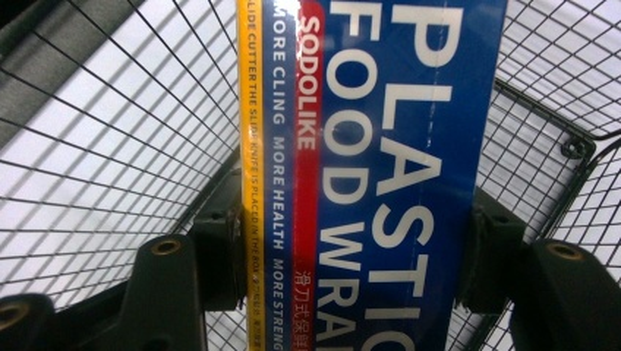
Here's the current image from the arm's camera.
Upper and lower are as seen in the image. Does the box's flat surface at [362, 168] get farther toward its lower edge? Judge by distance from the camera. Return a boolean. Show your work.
Normal (right, down, forward): x=0.03, y=0.25, z=-0.97
Result: true
